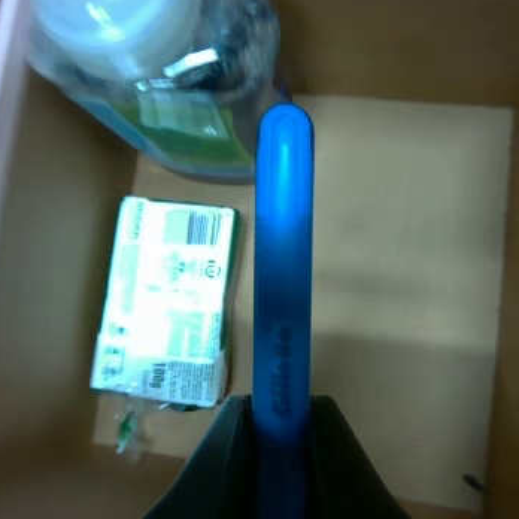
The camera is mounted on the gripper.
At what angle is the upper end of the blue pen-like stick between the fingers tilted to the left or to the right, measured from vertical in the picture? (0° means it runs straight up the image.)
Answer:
0°
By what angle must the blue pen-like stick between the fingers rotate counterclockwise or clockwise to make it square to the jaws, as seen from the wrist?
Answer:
0°
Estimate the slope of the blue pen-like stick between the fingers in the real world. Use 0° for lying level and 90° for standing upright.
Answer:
5°
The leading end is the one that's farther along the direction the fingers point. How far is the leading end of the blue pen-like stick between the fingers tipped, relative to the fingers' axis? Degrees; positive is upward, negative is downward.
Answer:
63
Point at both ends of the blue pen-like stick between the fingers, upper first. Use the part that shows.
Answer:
(283, 105) and (283, 518)
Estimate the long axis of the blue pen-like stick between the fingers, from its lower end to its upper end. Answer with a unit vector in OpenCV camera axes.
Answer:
(0.00, -1.00, 0.02)
